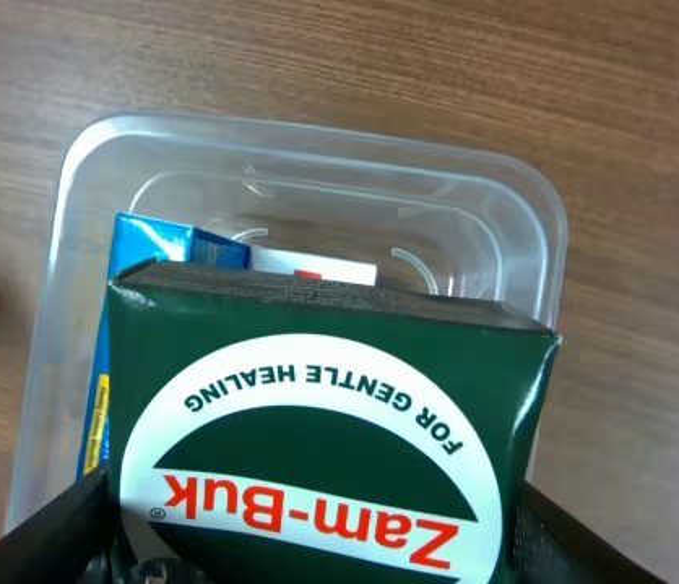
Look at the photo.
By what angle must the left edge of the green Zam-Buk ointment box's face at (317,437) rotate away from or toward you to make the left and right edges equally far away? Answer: turn it toward me by 4 degrees
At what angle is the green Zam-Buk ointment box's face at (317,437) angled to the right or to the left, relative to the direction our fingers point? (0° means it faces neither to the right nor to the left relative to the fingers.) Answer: to the left by 3 degrees
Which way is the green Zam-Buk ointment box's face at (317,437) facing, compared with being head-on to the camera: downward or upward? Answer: downward
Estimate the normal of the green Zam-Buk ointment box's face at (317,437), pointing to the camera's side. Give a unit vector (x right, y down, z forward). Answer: (-0.02, 0.15, -0.99)
